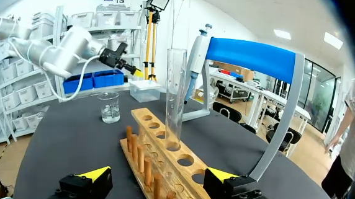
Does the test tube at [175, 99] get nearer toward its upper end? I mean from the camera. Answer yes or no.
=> yes
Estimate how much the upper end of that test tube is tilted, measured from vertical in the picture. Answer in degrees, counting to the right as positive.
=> 3
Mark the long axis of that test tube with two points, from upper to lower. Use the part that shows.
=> [176, 48] and [171, 150]
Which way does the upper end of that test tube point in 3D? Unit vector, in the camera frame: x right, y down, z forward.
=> (0.06, -0.94, -0.35)
